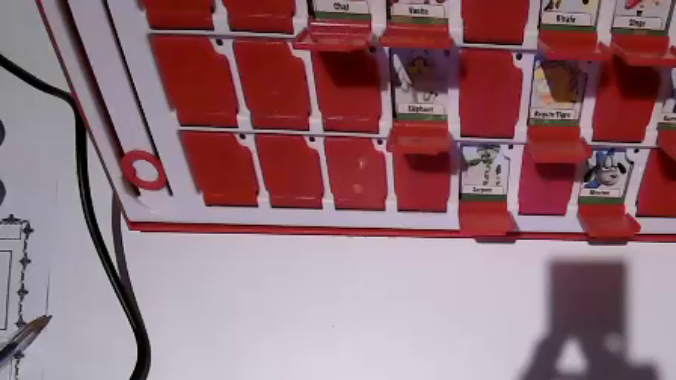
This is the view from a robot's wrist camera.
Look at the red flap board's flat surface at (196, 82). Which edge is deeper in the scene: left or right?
left
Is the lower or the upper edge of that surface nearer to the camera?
upper
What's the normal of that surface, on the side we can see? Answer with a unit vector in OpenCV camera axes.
x=-0.12, y=0.46, z=-0.88
